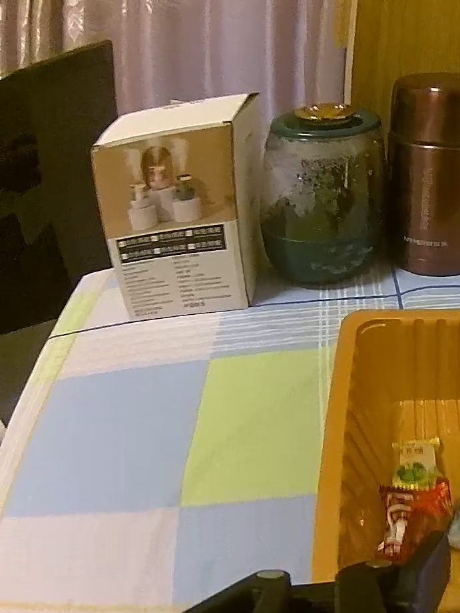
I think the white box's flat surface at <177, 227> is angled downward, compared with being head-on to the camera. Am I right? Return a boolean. True
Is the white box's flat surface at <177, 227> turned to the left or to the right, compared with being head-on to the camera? Left.
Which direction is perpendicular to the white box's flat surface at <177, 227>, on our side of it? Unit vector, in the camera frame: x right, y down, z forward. [-0.16, 0.56, -0.81]
